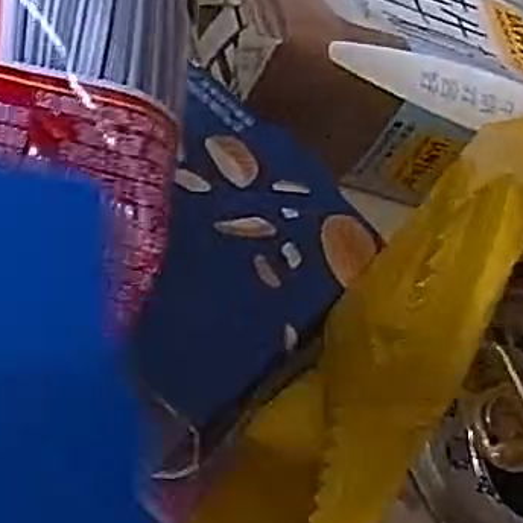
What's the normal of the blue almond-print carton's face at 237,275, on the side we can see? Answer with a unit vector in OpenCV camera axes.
(0.43, -0.56, -0.71)

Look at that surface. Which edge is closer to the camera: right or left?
Left

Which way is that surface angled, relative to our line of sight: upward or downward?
Up

